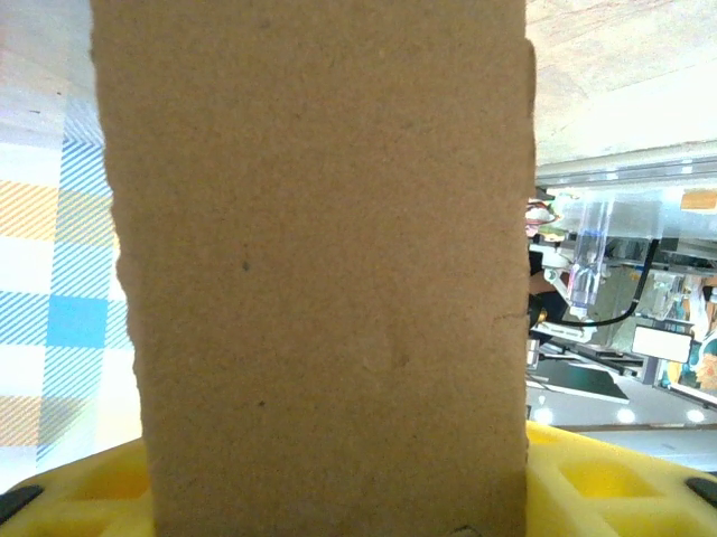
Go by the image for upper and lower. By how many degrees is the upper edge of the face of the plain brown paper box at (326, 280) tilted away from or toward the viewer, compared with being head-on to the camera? 6° toward
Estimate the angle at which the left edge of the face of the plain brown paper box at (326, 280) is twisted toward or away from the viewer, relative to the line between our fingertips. 6° toward
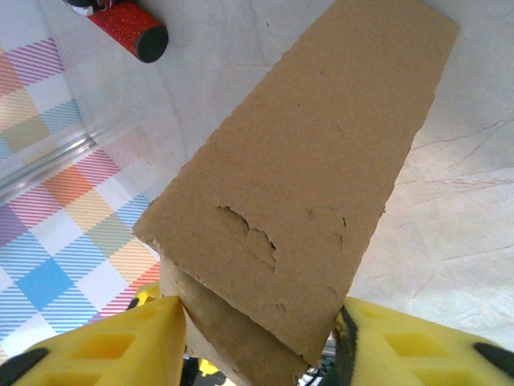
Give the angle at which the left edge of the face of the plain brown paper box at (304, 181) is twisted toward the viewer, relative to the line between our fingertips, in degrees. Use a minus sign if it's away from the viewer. 13
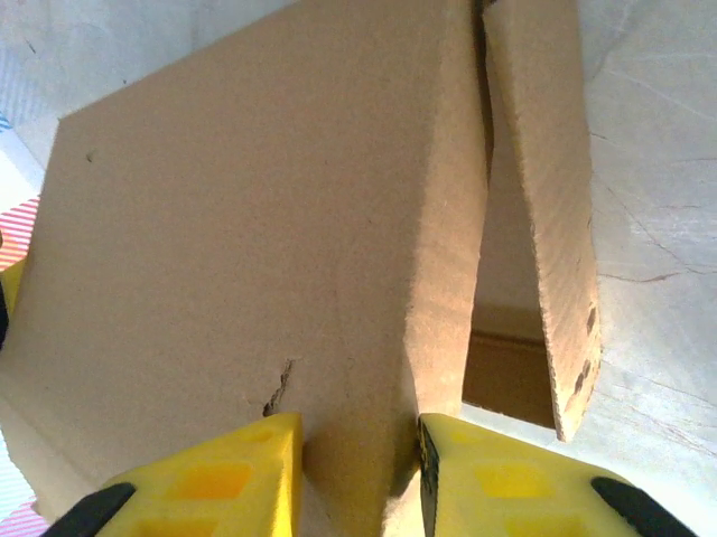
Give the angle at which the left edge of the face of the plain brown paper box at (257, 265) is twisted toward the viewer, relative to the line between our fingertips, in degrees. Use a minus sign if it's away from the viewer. -38
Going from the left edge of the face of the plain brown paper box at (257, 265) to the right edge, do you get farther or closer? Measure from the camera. closer
